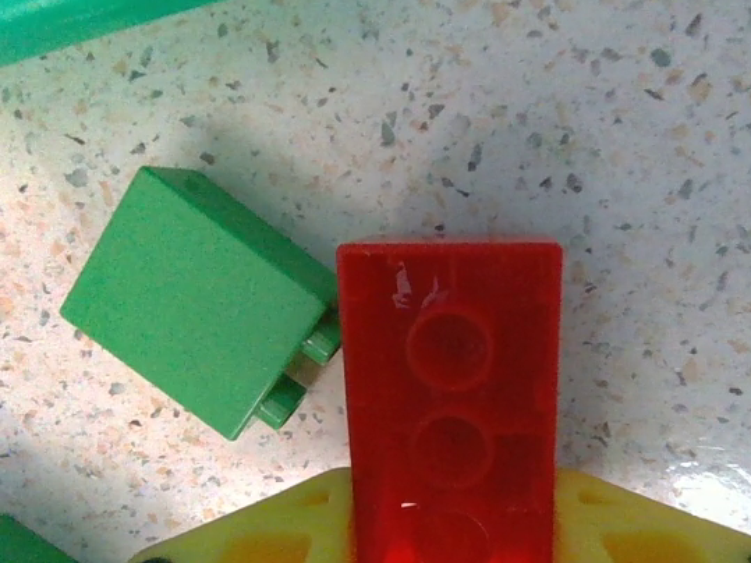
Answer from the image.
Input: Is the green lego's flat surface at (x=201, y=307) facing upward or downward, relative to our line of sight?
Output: Down.
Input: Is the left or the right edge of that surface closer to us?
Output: Right.
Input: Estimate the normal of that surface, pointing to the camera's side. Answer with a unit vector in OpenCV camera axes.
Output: [-0.23, 0.15, -0.96]
